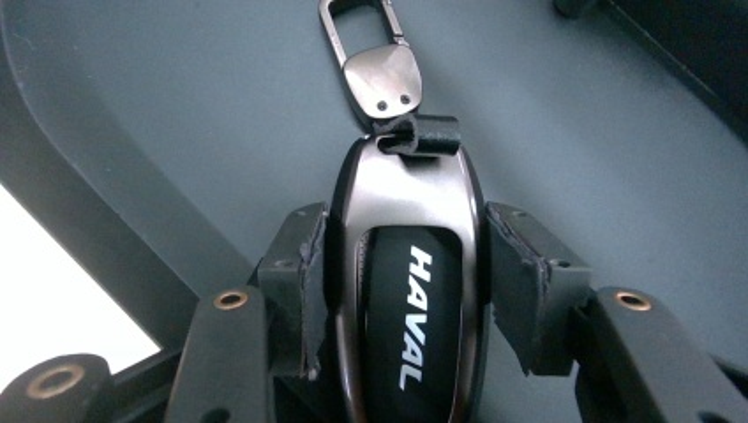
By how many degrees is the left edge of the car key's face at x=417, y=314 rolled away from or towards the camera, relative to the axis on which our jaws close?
7 degrees away from the camera
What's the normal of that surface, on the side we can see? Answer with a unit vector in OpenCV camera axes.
(-0.11, 0.02, -0.99)
